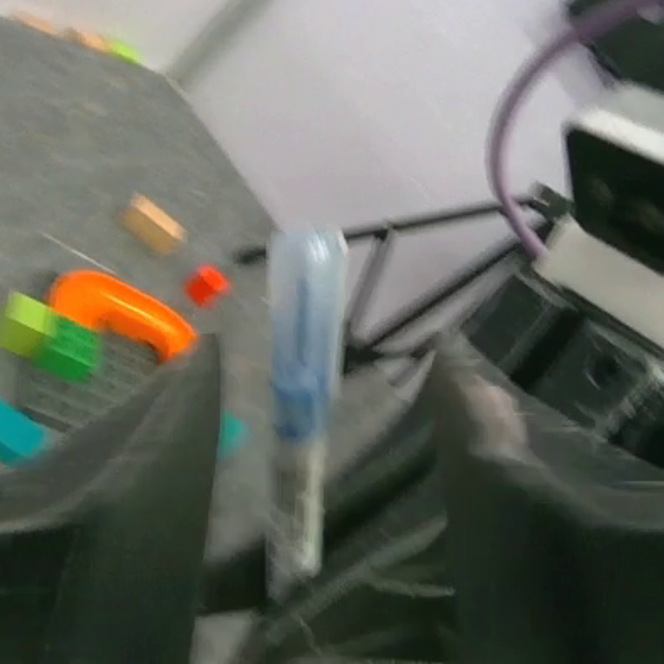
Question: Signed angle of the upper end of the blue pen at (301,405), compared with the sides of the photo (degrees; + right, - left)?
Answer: 3

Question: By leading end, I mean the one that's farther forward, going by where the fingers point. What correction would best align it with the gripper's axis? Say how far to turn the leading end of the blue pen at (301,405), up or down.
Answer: turn it 66 degrees down

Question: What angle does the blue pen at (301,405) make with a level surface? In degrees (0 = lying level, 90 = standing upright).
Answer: 48 degrees

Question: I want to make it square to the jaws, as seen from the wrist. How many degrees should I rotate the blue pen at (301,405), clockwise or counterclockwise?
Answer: turn it 4 degrees counterclockwise

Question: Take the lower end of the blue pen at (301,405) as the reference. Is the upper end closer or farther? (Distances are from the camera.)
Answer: closer

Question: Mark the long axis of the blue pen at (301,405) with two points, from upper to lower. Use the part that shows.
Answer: (309,229) and (292,597)

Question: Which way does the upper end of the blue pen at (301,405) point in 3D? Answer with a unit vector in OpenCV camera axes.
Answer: [0.06, -0.84, -0.54]

